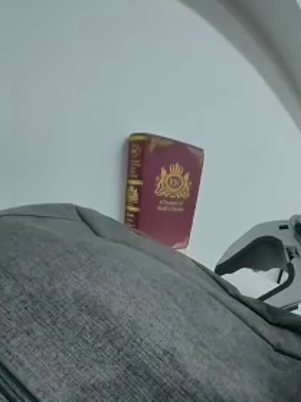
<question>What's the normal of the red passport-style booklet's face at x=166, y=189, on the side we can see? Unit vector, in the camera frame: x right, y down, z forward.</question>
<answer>(0.63, 0.10, -0.77)</answer>
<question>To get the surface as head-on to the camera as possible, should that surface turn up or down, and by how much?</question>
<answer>turn it up by 6°</answer>
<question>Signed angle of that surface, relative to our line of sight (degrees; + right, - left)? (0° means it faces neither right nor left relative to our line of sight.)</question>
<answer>43</answer>
